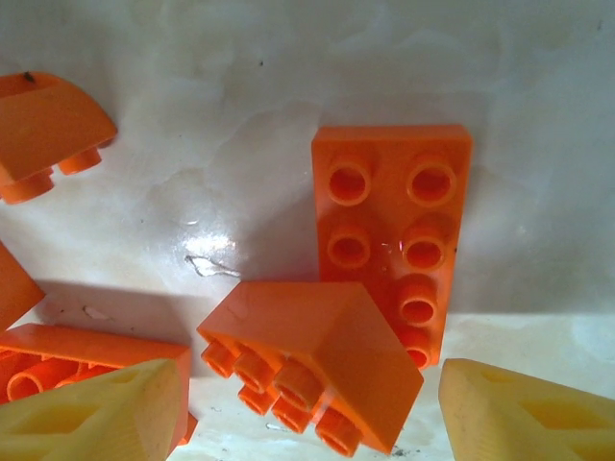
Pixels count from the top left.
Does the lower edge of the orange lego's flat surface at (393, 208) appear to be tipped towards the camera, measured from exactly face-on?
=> No
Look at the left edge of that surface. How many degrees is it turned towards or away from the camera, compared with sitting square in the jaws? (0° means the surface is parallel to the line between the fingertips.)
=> 10 degrees away
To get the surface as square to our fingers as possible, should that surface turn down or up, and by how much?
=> Turn it 1 degree up
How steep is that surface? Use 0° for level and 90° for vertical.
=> 4 degrees
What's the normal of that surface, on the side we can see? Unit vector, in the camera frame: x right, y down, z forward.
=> [-0.17, 0.44, -0.88]
